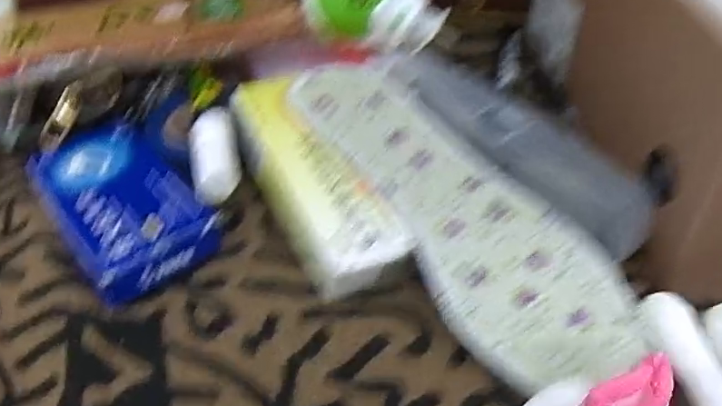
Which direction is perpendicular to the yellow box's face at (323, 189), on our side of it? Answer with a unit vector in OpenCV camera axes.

[0.03, -0.66, -0.75]

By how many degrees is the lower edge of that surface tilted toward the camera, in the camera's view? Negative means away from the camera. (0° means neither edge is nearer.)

43

